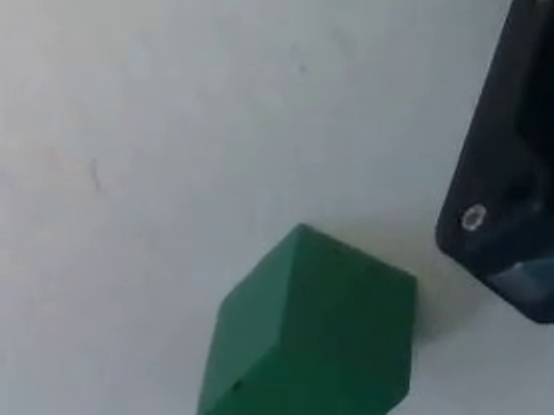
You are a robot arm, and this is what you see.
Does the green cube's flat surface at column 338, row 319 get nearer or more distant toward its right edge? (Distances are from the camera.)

More distant

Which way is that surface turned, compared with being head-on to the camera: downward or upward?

Up

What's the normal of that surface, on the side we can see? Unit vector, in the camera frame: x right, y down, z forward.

(0.54, -0.53, -0.65)

